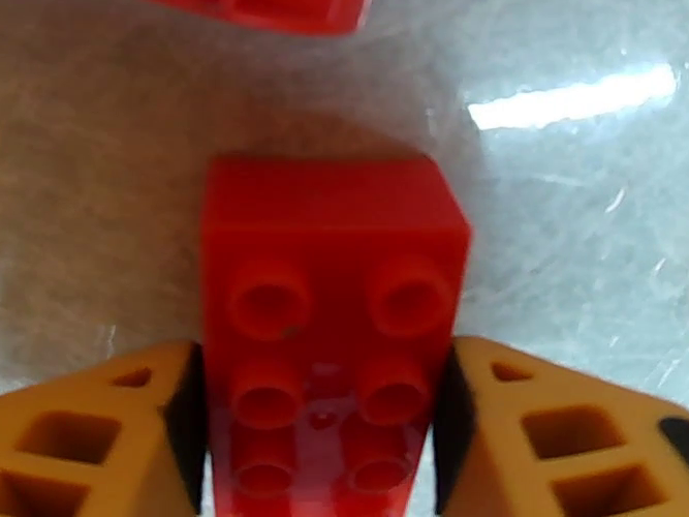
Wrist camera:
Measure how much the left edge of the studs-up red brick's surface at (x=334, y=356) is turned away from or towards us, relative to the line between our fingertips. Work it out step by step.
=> Normal (right, down, forward): (0.12, 0.48, -0.87)
Line between the fingertips: (0.99, -0.03, 0.11)
Result: Towards by 1 degree
